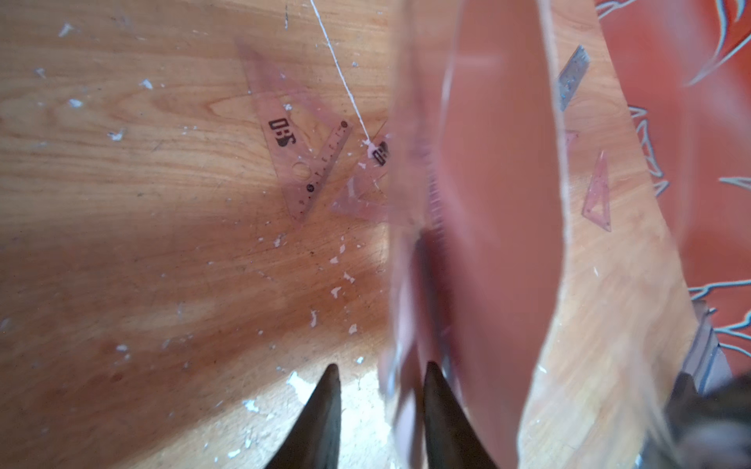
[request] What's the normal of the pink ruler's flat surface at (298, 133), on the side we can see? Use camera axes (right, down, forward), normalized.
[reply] [0.47, -0.16, -0.87]
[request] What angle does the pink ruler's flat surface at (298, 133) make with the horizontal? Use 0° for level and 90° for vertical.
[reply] 0 degrees
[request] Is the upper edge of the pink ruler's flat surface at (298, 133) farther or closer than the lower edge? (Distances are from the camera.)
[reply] Farther
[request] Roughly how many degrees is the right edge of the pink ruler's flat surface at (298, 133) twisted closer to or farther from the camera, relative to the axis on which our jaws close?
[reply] Farther by 29 degrees
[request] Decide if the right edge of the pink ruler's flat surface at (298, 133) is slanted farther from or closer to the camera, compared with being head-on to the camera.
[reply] Farther
